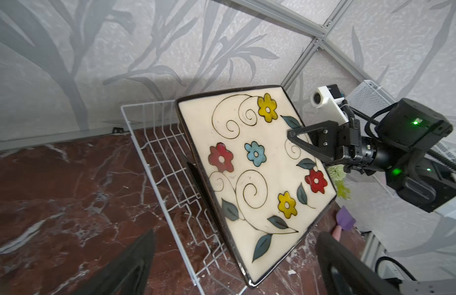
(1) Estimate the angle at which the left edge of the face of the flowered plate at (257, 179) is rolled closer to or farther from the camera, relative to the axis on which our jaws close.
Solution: Closer by 30°
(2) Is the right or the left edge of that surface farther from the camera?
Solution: Right
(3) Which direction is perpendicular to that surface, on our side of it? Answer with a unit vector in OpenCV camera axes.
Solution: [0.47, -0.35, -0.81]
